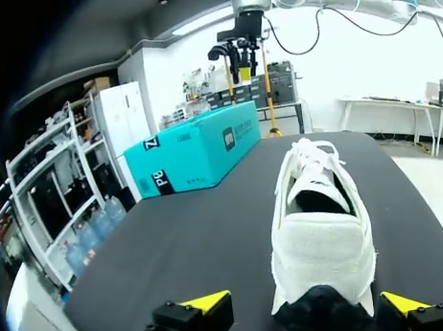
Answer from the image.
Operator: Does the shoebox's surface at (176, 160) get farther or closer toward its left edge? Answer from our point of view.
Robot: Farther.
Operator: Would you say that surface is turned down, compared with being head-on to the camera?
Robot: Yep.
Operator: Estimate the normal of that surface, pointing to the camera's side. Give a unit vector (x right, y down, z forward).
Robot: [-0.39, 0.40, -0.83]
